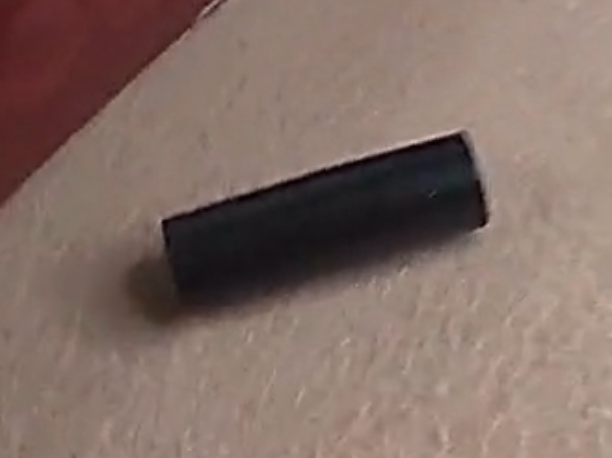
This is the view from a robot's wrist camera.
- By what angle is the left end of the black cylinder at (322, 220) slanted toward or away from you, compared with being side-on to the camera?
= 1° toward
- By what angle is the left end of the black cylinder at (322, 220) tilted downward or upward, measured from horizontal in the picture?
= 17° down
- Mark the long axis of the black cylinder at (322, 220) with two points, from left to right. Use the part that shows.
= (166, 269) and (479, 174)
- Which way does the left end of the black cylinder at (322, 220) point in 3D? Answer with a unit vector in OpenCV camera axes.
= x=-0.96, y=0.29, z=0.00
